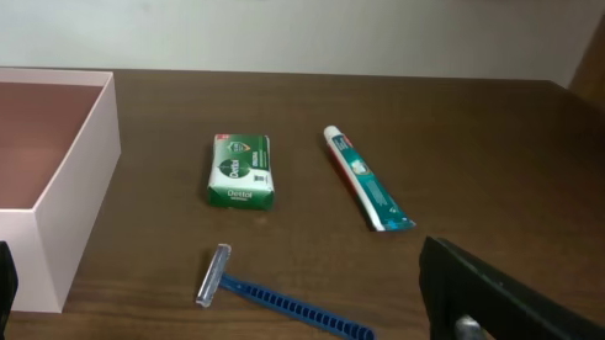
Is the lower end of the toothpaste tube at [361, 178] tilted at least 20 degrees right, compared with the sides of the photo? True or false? True.
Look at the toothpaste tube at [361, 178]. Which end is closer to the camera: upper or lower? Lower.
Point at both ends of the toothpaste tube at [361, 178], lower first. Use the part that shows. [397, 235] and [328, 126]
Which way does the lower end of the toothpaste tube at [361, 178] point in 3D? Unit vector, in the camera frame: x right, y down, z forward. [0.31, 0.67, -0.68]
